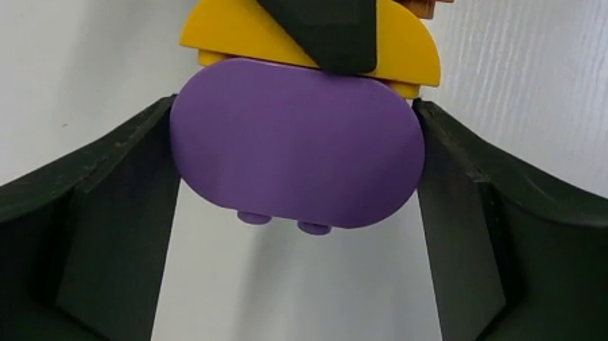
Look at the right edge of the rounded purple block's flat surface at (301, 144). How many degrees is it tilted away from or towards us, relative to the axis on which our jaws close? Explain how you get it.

Normal (right, down, forward): [-0.10, 0.29, -0.95]
Line between the fingertips: [1.00, -0.01, -0.03]
Result: 4 degrees towards us

